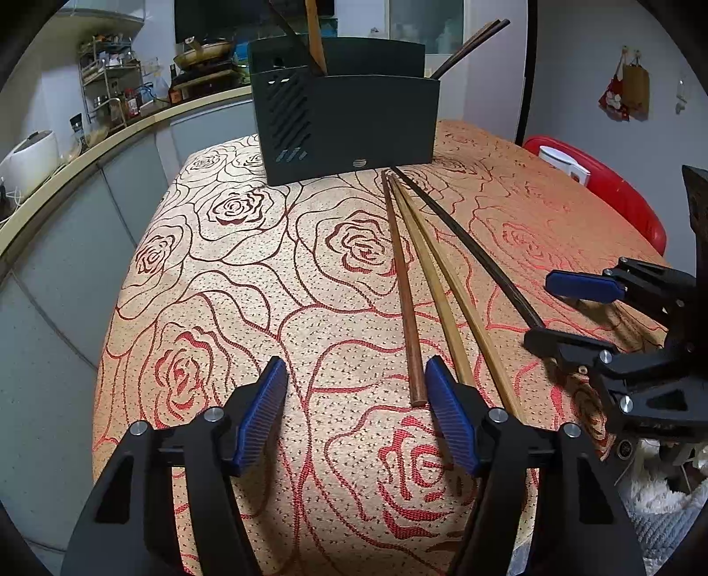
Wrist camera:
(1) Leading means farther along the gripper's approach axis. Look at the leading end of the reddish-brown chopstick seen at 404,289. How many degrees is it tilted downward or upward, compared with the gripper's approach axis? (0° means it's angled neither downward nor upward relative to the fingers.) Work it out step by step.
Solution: Ends: upper 383,173; lower 419,406
Axis, lower to upper (right, down, forward): x=0.01, y=-0.71, z=0.70
Fingers: x=-0.01, y=-0.24, z=0.97
Result: Up by 31°.
